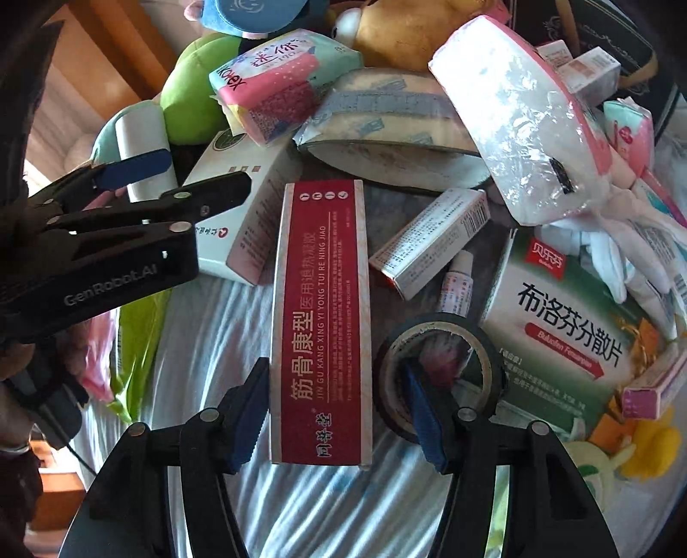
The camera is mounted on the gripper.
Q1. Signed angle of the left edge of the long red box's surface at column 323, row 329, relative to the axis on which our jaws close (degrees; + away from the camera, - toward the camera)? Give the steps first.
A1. Normal (right, down, forward): (-0.09, -0.38, -0.92)
Line between the fingertips: (1.00, 0.00, 0.02)
Result: 6

